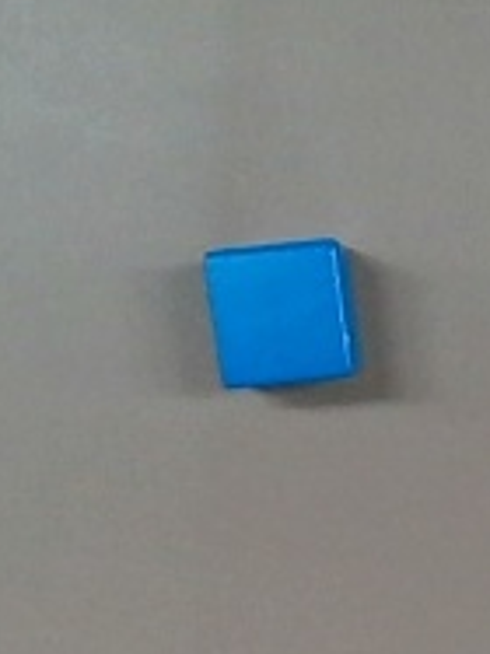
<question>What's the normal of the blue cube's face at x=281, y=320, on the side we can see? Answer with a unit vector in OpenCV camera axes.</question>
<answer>(-0.16, 0.02, -0.99)</answer>
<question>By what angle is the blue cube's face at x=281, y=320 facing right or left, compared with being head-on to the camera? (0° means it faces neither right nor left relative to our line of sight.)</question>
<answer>Left by 8°</answer>
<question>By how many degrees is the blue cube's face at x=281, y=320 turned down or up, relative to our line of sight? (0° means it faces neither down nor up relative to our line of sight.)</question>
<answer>Down by 1°</answer>
